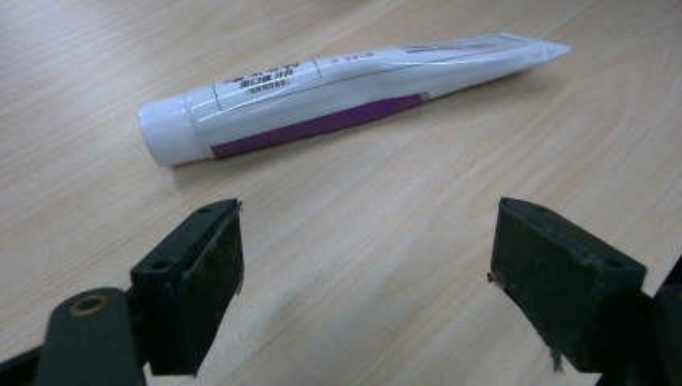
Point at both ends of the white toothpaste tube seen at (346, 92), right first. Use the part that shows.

(568, 37) and (145, 143)

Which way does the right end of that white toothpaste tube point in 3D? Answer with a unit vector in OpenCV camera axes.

[0.94, -0.29, 0.18]

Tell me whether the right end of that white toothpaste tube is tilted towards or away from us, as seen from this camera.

Away

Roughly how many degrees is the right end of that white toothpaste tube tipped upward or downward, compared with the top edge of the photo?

Up by 14 deg

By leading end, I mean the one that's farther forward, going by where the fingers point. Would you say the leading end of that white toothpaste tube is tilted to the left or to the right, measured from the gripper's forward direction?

Right

